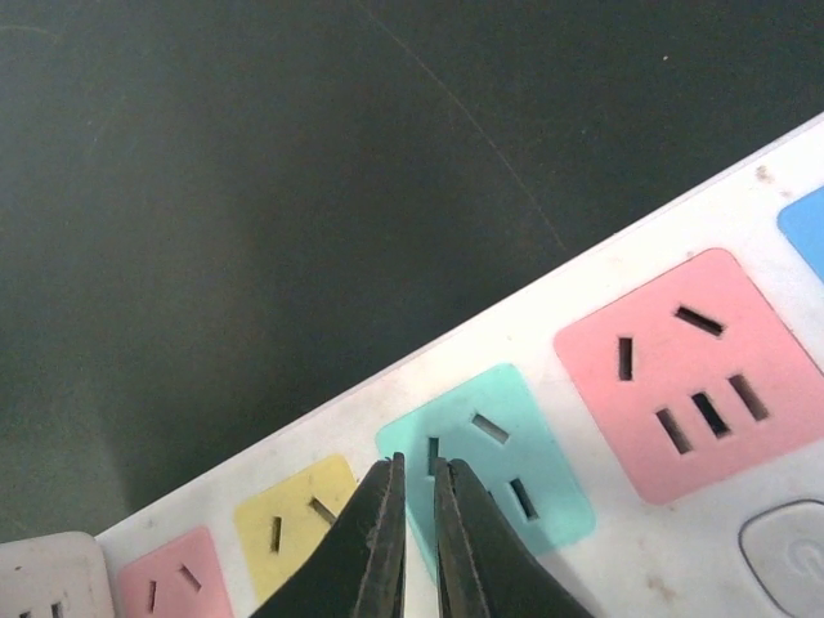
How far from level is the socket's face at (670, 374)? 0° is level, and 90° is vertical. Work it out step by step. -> Normal (right, down, forward): [-0.42, -0.25, -0.87]
Up: [-0.41, -0.17, -0.90]
Result: 5 degrees
